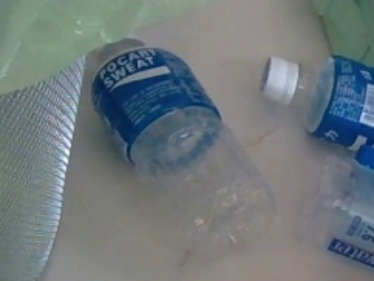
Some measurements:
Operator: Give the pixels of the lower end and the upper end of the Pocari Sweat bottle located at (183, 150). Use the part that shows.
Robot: (245, 243) and (111, 43)
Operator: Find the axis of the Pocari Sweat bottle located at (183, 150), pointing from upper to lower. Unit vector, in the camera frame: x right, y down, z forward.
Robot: x=0.50, y=0.81, z=-0.30
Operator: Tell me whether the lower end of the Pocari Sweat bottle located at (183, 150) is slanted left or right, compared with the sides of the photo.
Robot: right
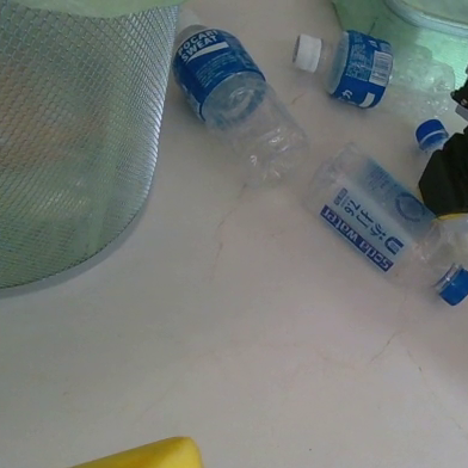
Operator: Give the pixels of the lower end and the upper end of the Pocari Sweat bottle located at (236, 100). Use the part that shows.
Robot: (289, 172) and (173, 15)
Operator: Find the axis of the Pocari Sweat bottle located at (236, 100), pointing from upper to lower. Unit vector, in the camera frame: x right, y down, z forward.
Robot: x=0.55, y=0.79, z=-0.25
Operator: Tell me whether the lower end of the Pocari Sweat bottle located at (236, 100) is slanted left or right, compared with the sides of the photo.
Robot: right
